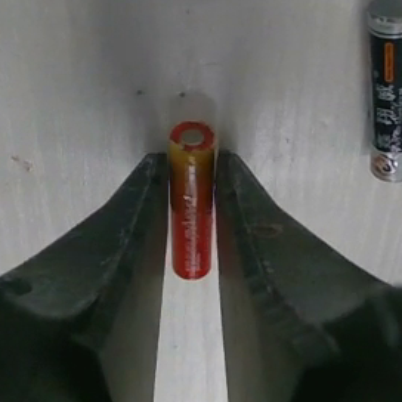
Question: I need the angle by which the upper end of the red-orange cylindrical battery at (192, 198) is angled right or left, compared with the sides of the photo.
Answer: 0°.

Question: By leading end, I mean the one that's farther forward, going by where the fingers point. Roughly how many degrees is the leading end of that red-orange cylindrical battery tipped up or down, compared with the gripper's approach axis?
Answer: Up by 69°.

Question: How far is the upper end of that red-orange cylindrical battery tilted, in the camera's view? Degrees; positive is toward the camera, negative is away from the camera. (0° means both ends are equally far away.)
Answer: 40

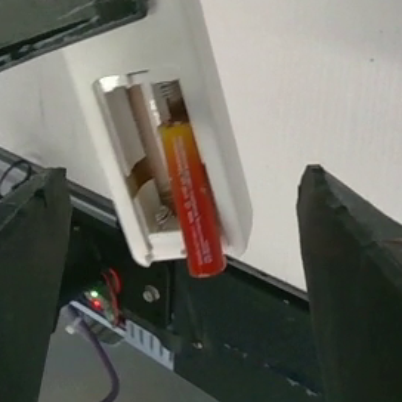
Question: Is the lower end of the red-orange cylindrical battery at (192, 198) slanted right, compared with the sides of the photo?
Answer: Yes.

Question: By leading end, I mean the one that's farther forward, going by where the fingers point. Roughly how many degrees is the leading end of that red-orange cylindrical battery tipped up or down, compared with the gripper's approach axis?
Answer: Up by 54°.

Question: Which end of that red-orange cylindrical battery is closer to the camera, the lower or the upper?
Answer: Upper.

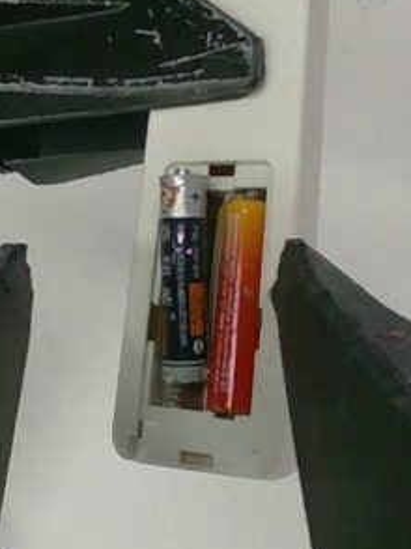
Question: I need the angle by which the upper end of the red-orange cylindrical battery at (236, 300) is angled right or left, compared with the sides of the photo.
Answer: Right by 3°.

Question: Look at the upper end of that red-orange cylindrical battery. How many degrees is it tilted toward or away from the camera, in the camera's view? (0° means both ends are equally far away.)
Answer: Away by 4°.

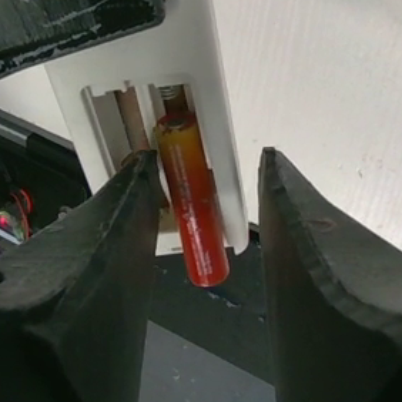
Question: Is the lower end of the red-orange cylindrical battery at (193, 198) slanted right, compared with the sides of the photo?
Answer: Yes.

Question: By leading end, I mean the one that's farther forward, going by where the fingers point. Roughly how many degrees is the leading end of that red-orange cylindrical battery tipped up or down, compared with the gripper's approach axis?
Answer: Up by 70°.

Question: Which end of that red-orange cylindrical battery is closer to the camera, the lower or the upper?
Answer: Upper.

